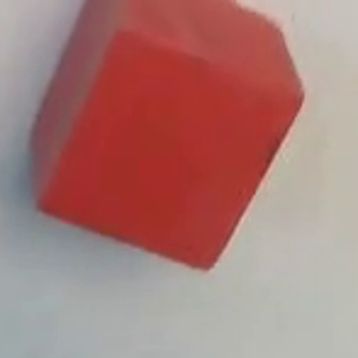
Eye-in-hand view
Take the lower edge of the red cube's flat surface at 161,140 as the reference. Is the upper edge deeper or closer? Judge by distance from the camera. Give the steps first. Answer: Normal (right, down, forward): x=0.10, y=0.48, z=-0.87
Result: Closer.
